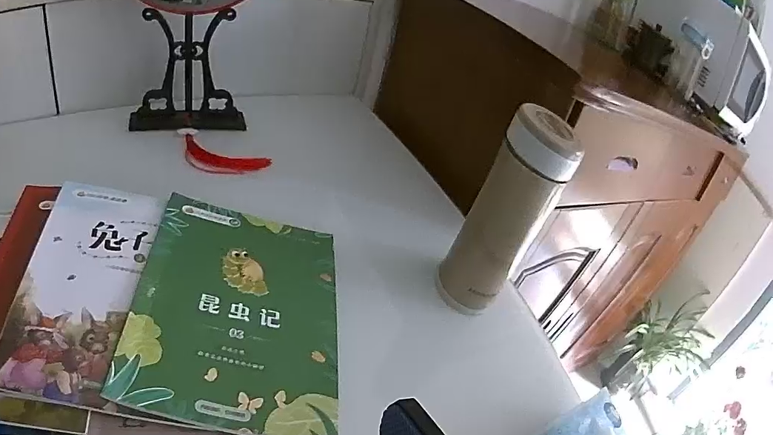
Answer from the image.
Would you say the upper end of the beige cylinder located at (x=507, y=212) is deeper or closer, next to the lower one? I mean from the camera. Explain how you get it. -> Ends: upper (x=556, y=115); lower (x=449, y=305)
Axis, lower to upper (right, down, forward): x=0.31, y=-0.73, z=-0.61
Result: Closer
